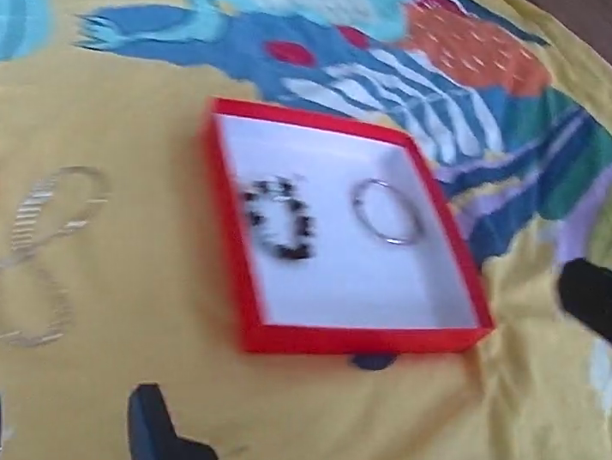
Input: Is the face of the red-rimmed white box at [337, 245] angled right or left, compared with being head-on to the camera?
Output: right
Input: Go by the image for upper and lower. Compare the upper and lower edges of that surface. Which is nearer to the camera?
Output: the lower edge
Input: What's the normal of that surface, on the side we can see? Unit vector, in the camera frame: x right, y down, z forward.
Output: [0.43, -0.60, -0.67]
